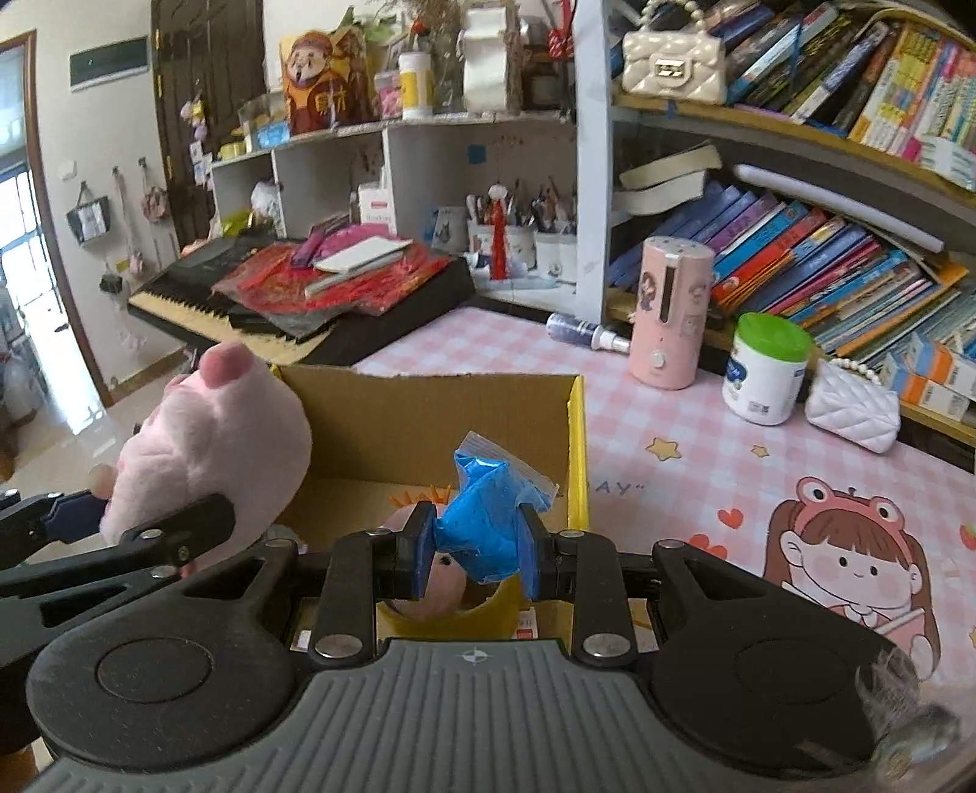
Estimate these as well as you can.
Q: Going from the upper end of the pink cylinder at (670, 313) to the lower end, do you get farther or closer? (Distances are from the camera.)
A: Farther
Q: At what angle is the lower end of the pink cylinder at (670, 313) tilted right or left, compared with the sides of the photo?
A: Left by 7°
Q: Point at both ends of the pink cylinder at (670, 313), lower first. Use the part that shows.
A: (658, 388) and (677, 238)
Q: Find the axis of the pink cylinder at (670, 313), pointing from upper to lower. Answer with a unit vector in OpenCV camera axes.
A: [0.05, 0.84, 0.54]
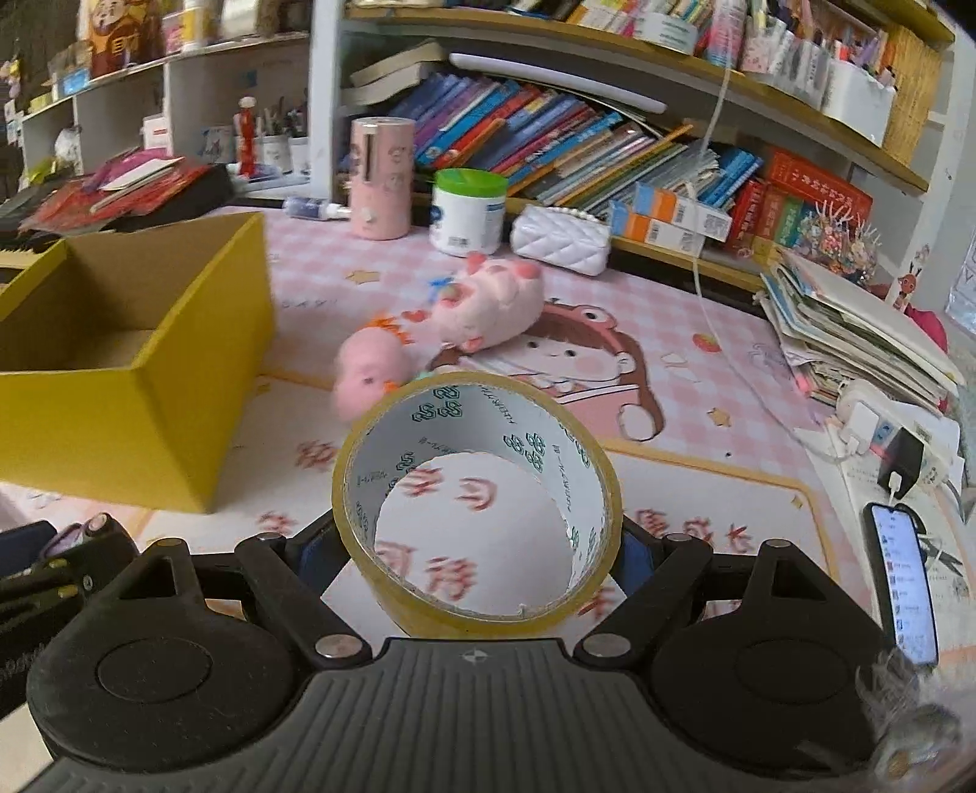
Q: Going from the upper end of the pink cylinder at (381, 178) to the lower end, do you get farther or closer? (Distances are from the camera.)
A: Farther
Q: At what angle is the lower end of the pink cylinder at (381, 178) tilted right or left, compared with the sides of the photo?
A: 0°
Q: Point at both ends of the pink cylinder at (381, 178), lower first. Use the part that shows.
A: (381, 240) and (382, 117)
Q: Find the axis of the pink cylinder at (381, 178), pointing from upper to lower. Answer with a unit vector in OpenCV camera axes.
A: [-0.10, 0.75, 0.66]
